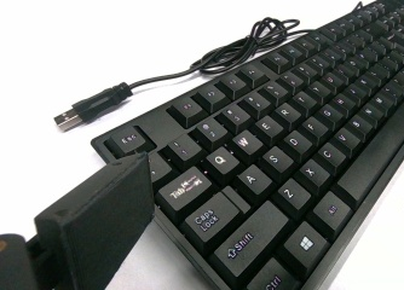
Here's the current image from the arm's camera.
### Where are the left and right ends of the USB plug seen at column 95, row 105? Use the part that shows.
column 58, row 125 and column 129, row 86

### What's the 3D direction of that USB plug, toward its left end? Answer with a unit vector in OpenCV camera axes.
[-0.76, 0.58, -0.30]

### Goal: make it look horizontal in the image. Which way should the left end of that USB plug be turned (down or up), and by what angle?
turn it up by 29 deg

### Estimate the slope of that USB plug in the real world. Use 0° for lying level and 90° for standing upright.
7 deg

